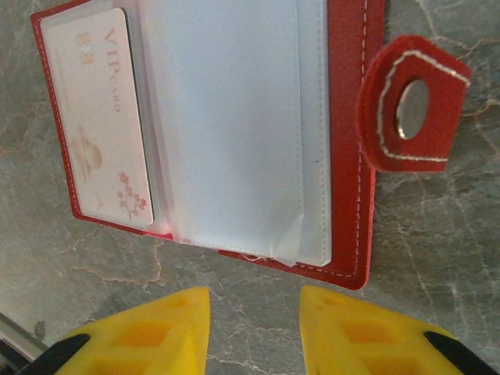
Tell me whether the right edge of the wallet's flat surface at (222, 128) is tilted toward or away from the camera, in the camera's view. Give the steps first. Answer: Normal (right, down, forward): (-0.48, 0.27, -0.84)
Result: Toward.
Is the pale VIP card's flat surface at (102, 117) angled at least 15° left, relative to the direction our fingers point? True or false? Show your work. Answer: Normal (right, down, forward): (-0.51, 0.26, -0.82)
Fingers: (0.01, -0.44, 0.90)
Result: True.
